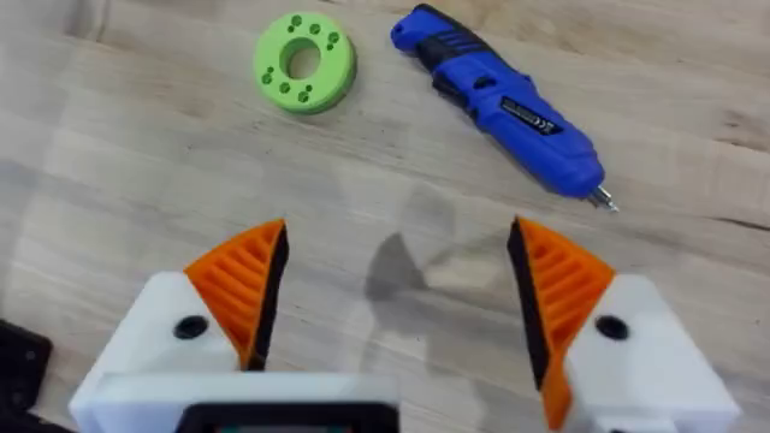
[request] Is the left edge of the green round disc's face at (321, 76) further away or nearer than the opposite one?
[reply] Further away
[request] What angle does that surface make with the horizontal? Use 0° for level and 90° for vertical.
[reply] 0 degrees
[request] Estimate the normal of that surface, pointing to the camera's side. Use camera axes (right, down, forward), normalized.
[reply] (-0.17, -0.06, -0.98)
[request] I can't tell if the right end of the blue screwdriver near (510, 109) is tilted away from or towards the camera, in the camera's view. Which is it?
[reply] Towards the camera
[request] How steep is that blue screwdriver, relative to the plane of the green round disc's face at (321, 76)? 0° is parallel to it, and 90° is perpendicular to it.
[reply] 3 degrees
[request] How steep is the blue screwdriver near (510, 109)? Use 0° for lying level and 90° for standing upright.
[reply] 3 degrees
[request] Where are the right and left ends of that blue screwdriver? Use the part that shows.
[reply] (615, 212) and (408, 8)
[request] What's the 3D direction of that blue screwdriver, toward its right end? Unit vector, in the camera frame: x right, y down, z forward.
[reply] (0.64, 0.74, -0.20)
